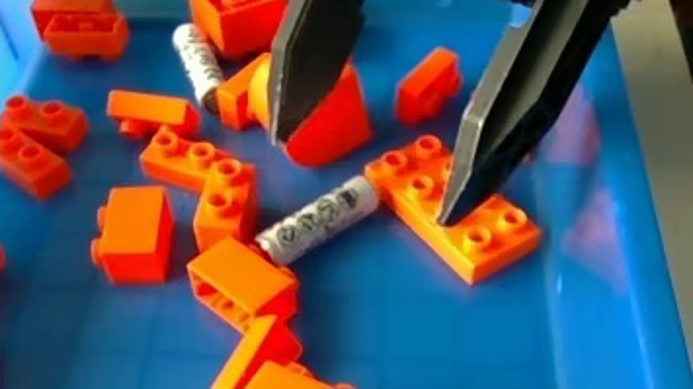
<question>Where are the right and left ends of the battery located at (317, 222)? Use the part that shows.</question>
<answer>(373, 188) and (262, 255)</answer>
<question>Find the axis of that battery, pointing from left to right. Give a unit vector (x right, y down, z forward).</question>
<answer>x=0.77, y=-0.44, z=0.46</answer>
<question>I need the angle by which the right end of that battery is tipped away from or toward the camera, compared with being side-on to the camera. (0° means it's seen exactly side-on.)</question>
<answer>away by 25 degrees</answer>
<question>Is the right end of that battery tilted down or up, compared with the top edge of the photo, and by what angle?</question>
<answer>up by 31 degrees</answer>
